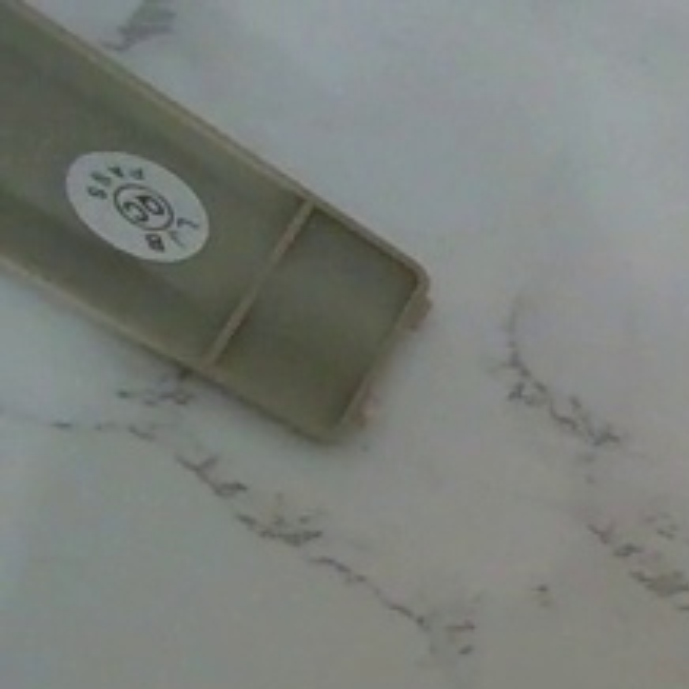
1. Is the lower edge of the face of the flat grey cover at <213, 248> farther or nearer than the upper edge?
nearer
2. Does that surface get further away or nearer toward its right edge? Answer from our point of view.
further away
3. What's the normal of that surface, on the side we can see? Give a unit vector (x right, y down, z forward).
[0.26, -0.40, -0.88]
